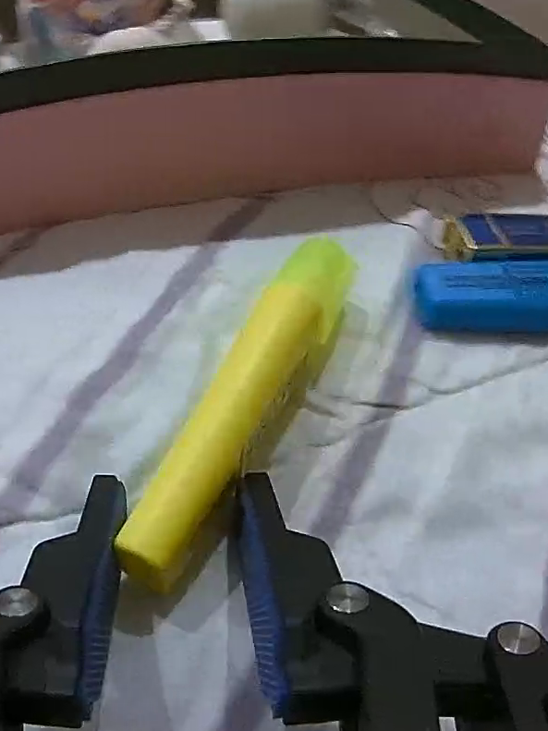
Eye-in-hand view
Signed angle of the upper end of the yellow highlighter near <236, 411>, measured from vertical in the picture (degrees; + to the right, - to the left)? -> 34
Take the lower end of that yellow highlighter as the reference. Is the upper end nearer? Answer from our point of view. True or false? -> false
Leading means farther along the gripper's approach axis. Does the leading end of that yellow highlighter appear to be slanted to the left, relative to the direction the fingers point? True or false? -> false
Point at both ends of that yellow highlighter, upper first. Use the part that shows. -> <344, 247> and <123, 571>
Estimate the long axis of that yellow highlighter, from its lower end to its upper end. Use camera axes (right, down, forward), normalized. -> [0.46, -0.69, 0.56]
